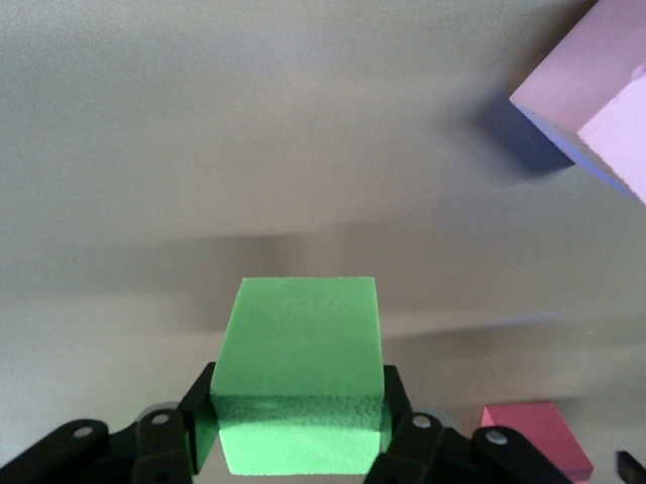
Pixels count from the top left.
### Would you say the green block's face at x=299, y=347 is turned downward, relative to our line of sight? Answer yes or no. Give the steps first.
Normal (right, down, forward): x=-0.02, y=-0.80, z=-0.60
Result: no

